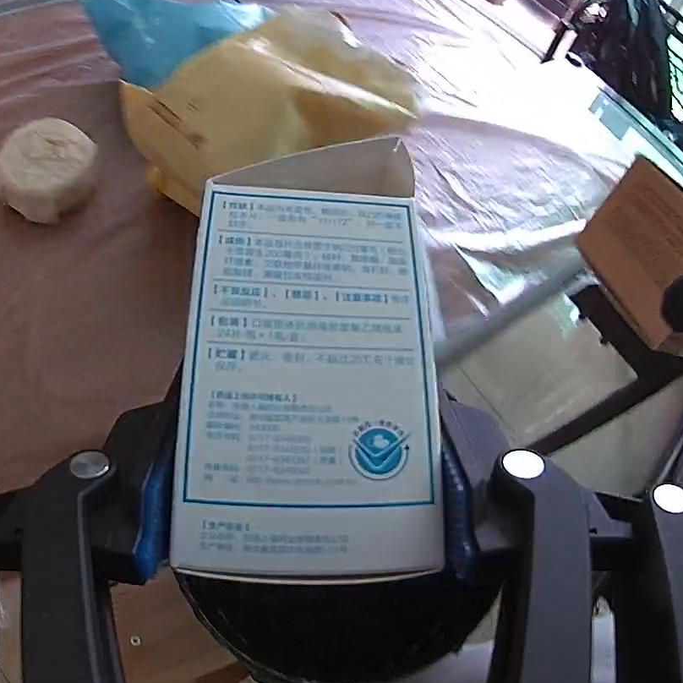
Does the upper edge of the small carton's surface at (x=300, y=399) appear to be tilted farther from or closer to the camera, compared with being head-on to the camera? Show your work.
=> Normal (right, down, forward): (0.15, -0.32, -0.94)
Result: Farther from the camera.
